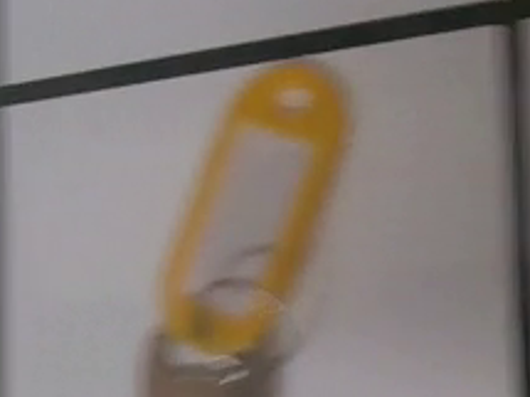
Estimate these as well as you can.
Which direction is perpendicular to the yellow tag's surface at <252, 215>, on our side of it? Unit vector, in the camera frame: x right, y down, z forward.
[-0.47, -0.14, -0.87]
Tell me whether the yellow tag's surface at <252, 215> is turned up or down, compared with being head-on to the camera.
up
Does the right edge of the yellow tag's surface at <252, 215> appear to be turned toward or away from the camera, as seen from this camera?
toward
